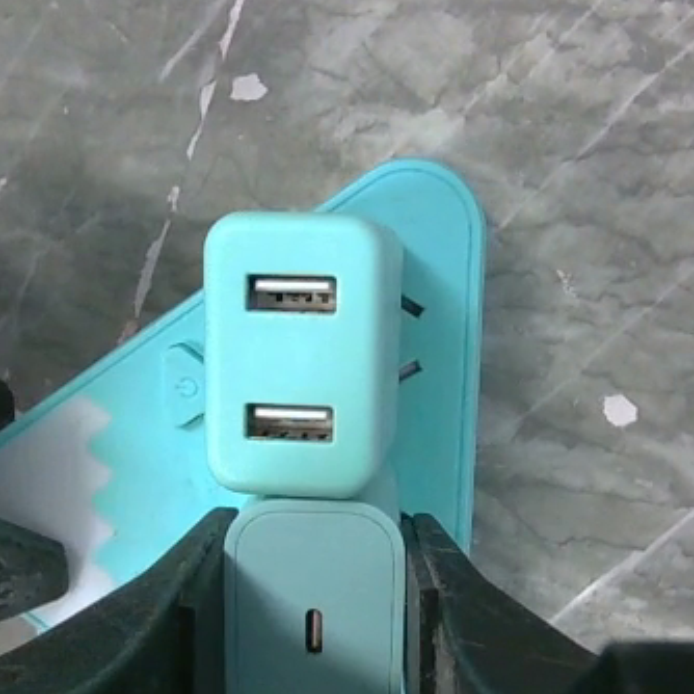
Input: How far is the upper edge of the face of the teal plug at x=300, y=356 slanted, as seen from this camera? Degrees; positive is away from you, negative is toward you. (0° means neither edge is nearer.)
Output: -5
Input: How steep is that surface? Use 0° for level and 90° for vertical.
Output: 13 degrees.
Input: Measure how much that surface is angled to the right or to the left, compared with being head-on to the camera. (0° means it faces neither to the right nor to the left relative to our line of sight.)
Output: 8 degrees to the left.
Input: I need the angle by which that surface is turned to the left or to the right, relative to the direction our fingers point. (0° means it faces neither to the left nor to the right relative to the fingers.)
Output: 6 degrees to the left.
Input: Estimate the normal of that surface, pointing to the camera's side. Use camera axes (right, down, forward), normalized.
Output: (-0.09, 0.07, -0.99)
